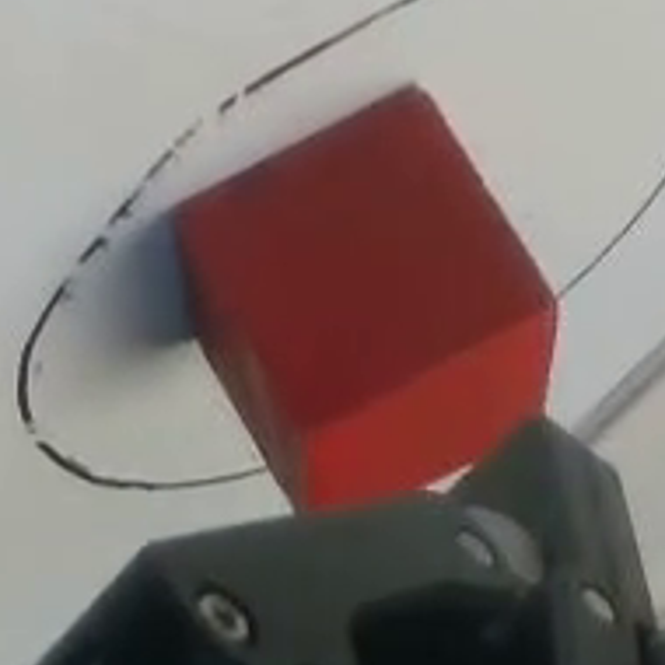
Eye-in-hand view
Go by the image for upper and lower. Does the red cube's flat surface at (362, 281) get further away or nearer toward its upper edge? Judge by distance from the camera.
Further away
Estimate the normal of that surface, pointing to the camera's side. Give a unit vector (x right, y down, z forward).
x=-0.10, y=-0.42, z=-0.90
